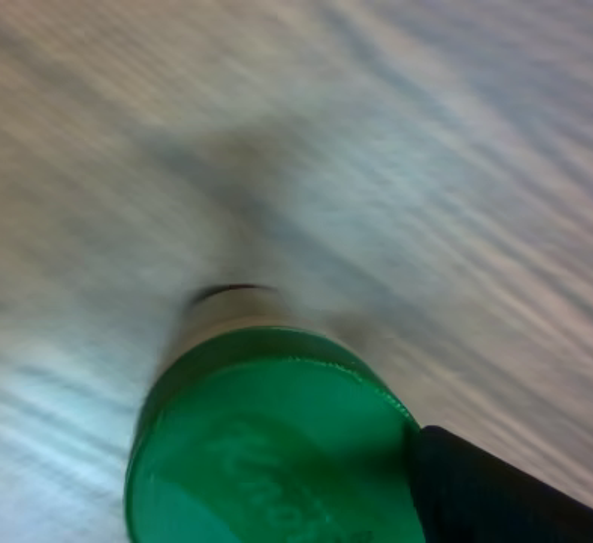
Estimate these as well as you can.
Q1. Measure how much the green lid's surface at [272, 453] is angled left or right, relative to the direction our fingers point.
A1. left by 5°

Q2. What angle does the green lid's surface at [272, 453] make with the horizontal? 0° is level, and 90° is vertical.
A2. 7°

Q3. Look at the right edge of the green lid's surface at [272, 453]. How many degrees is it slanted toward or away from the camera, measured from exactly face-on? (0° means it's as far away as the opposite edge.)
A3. away by 6°

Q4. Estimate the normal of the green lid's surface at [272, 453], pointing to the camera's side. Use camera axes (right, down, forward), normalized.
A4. x=0.15, y=0.05, z=-0.99

